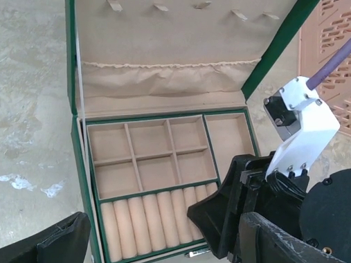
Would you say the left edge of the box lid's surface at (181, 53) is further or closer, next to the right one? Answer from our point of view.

closer

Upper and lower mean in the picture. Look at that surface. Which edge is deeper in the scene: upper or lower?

the lower edge

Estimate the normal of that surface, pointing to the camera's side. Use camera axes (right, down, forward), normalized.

x=0.33, y=0.78, z=-0.53

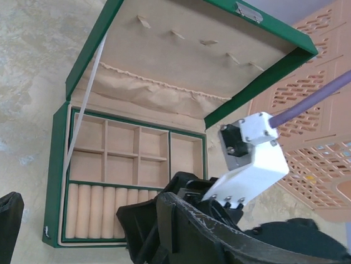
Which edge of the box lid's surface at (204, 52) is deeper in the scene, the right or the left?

the right edge

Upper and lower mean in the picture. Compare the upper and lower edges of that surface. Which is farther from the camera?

the lower edge

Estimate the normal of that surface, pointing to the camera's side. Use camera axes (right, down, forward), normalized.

x=0.19, y=0.87, z=-0.46

